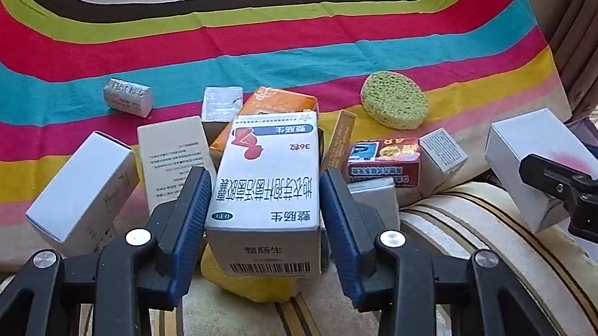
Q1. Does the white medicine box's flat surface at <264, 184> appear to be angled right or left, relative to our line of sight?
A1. Left

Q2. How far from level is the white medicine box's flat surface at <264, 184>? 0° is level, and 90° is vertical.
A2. 17 deg

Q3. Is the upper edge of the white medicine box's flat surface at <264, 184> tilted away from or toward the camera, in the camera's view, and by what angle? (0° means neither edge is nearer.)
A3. 40 deg away

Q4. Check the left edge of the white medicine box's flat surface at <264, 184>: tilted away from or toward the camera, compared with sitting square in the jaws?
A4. Away

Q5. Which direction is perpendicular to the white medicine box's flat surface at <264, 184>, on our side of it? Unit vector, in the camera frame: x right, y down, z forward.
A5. (-0.09, -0.67, -0.74)

